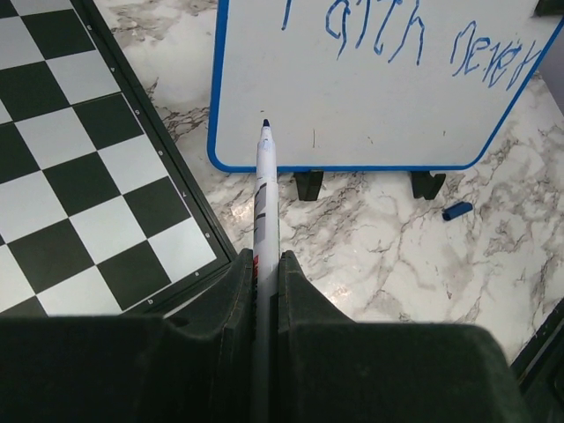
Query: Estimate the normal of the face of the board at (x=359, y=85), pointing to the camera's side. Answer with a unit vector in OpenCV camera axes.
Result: (0.32, 0.62, -0.72)
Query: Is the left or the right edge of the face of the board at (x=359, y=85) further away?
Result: right
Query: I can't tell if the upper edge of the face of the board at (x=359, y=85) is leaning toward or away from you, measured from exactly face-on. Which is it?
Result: toward
